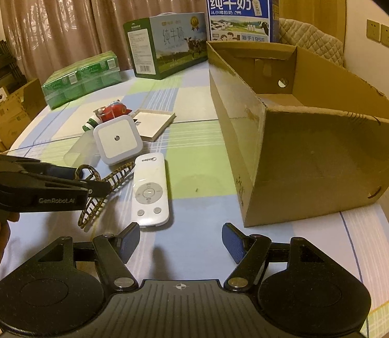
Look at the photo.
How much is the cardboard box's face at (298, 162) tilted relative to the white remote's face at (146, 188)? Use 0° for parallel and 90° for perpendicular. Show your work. Normal (right, down, forward): x=0.02, y=0.69, z=-0.72
Other normal: x=-0.06, y=-0.73, z=-0.69
Result: 90 degrees.
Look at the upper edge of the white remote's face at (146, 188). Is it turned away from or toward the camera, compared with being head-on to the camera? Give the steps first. Normal (right, down, forward): x=-0.06, y=-0.73, z=-0.69
Result: Away from the camera.
